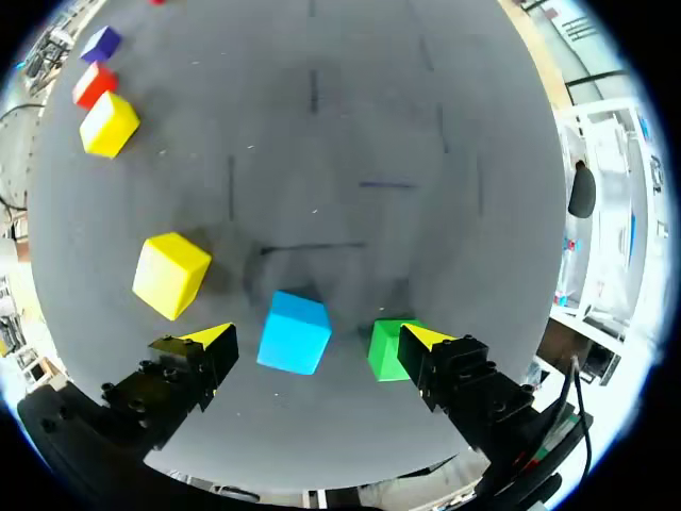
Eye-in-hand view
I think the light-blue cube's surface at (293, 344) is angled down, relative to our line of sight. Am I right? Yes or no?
yes

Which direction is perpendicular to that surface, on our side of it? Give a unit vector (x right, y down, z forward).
x=0.17, y=0.17, z=-0.97

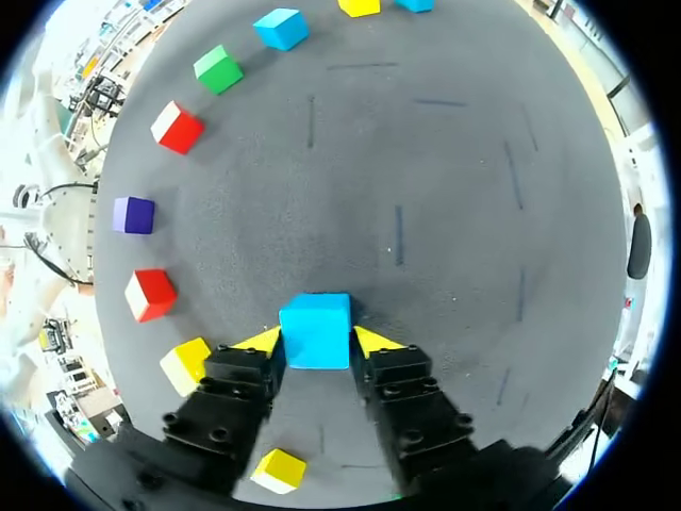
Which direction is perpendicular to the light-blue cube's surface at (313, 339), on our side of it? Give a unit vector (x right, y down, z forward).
x=-0.02, y=0.09, z=-1.00

